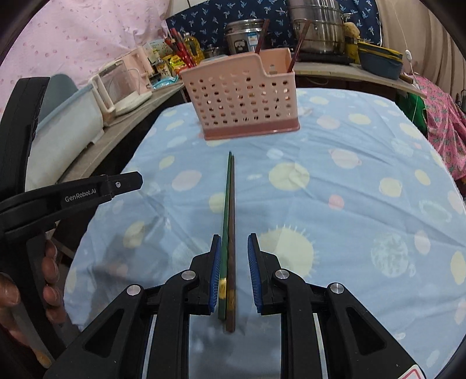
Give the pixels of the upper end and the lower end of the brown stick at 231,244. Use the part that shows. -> 232,155 and 231,332
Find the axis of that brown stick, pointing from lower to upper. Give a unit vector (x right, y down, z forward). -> (0.01, -0.73, 0.68)
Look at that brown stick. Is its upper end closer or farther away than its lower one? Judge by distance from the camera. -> Farther away.
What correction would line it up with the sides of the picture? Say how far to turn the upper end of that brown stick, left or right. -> Turn it 1 degree left.
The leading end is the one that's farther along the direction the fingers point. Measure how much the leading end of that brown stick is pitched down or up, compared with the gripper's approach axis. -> 34 degrees up.
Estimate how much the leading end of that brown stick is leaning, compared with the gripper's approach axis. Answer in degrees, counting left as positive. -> 0
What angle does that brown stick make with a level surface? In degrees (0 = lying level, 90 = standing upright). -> 0 degrees.
